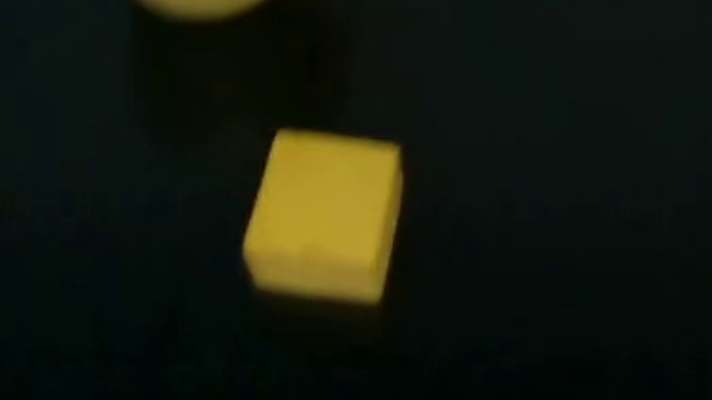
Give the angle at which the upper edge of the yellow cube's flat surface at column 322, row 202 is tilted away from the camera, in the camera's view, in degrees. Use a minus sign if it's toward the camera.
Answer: 25
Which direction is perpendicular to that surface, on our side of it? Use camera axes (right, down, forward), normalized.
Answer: (-0.03, -0.42, -0.91)
